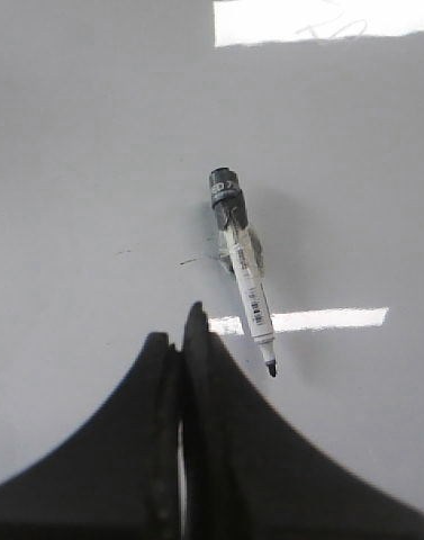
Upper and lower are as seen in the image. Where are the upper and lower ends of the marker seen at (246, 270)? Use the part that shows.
(220, 167) and (274, 376)
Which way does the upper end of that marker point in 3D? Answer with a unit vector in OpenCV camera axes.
[-0.24, -0.97, 0.06]
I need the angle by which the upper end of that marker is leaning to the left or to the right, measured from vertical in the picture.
14 degrees to the left
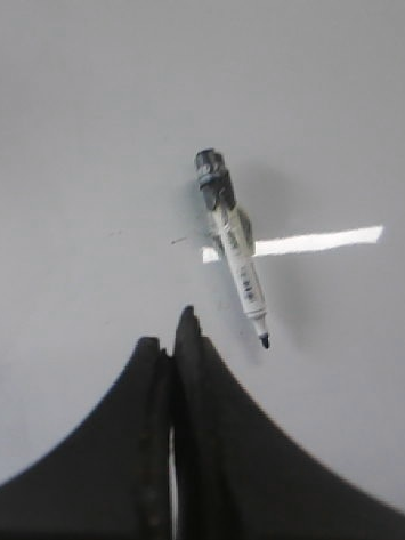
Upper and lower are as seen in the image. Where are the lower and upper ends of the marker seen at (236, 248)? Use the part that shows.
(267, 348) and (206, 149)
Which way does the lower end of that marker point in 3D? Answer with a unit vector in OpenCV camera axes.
[0.29, 0.95, 0.10]
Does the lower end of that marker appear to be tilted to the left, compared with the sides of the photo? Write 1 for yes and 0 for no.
0
